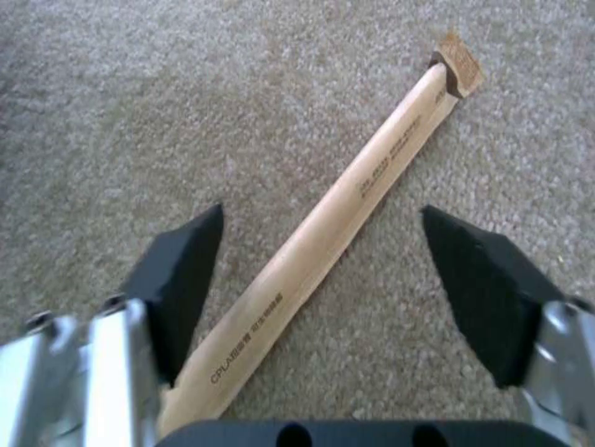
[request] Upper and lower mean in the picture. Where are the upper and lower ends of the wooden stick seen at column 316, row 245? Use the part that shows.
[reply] column 469, row 52 and column 164, row 437
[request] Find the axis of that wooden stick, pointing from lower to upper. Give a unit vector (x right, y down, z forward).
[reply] [0.72, -0.65, 0.24]
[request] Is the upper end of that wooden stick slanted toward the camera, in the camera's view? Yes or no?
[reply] no
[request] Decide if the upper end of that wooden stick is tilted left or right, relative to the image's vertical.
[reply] right
